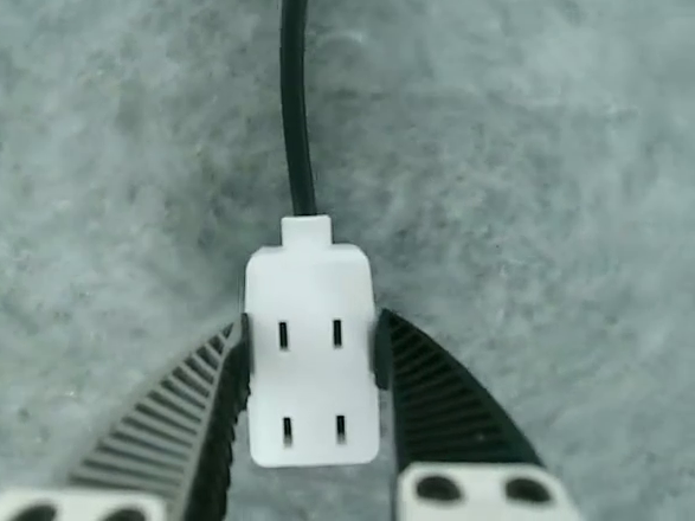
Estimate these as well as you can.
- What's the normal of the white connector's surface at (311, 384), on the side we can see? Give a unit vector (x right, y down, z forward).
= x=0.05, y=0.12, z=-0.99
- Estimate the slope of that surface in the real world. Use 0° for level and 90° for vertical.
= 3 degrees.
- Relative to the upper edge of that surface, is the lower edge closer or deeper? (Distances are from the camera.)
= Deeper.
